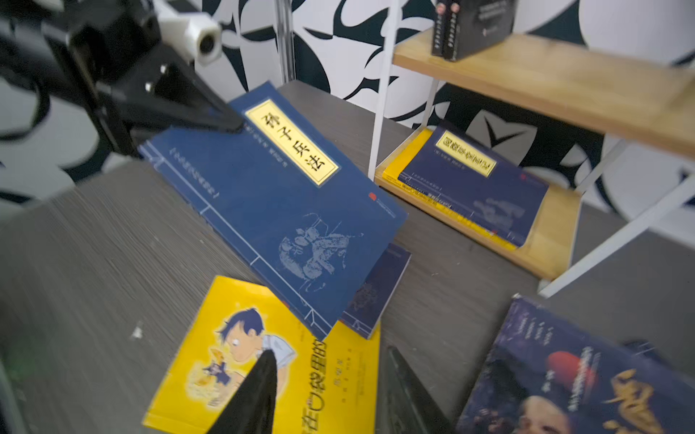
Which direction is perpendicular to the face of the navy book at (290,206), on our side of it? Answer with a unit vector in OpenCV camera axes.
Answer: [0.37, -0.47, -0.80]
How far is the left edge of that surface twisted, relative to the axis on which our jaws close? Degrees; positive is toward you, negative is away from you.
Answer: 18
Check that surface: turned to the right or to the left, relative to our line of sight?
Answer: Right
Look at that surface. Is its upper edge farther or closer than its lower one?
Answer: Farther
